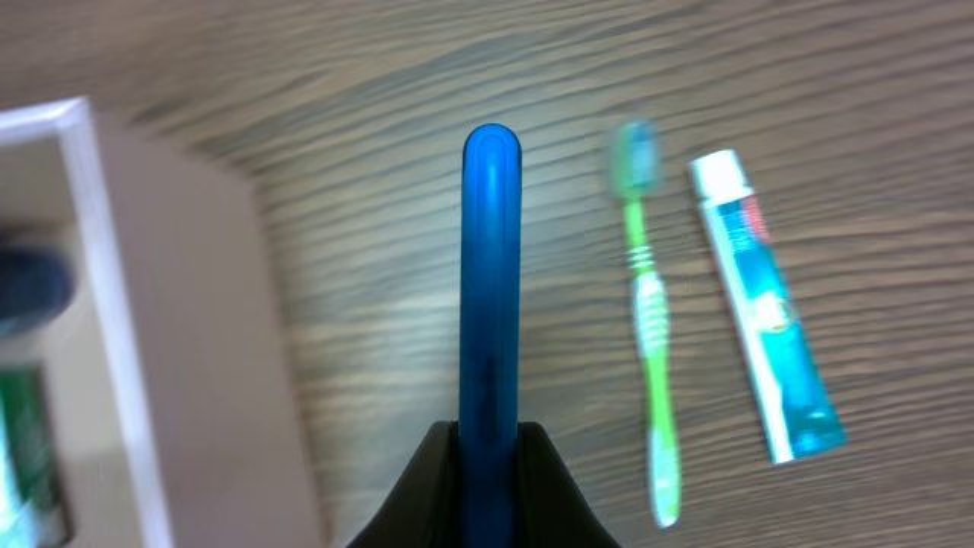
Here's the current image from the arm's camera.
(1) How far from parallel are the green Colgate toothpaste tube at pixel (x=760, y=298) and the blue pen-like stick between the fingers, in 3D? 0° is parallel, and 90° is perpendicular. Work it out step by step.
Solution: Ends: lower (x=813, y=459); upper (x=712, y=153)
Axis, upper to lower (right, down, forward): [0.33, 0.94, 0.04]
Other ends: upper (x=493, y=125); lower (x=487, y=547)
Other axis, lower to upper: [0.01, -1.00, 0.03]
Result: 21°.
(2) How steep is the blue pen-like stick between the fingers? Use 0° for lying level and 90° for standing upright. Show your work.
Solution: Ends: upper (x=493, y=125); lower (x=487, y=547)
Axis, lower to upper (right, down, forward): [0.01, -1.00, 0.03]
Up: [-0.01, -0.03, -1.00]
Result: 0°.
